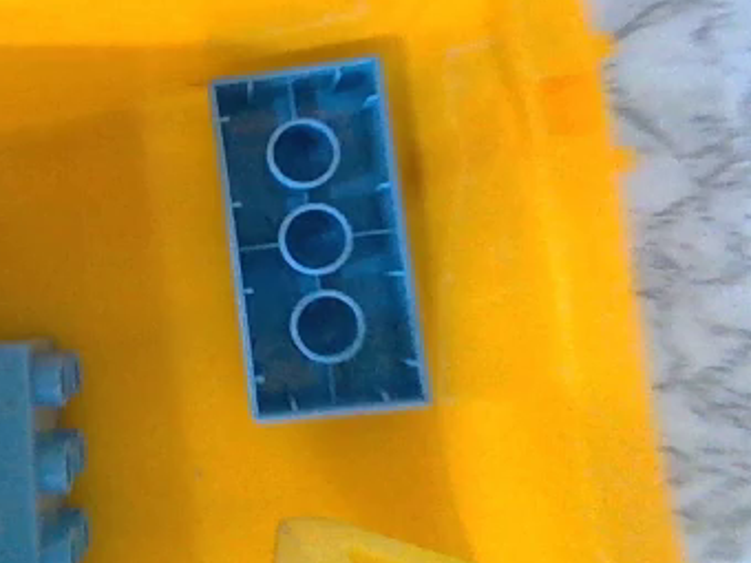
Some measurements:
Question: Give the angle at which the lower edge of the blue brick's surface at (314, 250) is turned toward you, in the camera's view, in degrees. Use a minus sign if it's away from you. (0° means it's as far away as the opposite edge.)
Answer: 2

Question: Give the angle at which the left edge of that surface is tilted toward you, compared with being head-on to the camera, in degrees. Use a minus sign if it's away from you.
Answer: 0

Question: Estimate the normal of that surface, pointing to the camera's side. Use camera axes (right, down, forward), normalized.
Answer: (0.06, -0.01, -1.00)

